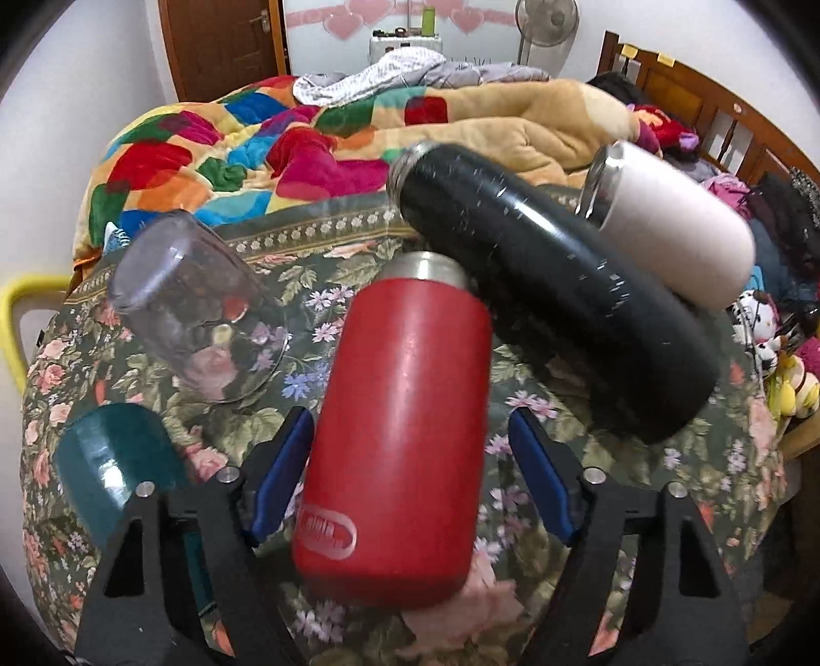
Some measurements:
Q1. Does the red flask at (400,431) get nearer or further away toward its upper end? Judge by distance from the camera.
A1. Further away

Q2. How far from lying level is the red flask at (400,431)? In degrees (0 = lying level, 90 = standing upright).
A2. 2 degrees

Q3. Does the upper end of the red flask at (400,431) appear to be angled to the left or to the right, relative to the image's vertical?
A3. To the right

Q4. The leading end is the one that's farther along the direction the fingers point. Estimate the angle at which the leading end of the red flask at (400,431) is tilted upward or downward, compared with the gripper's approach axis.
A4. Upward by 44 degrees

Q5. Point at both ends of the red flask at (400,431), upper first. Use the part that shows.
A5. (430,252) and (370,606)

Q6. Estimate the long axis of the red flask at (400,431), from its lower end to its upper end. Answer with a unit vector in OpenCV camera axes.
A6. (0.15, -0.86, 0.49)

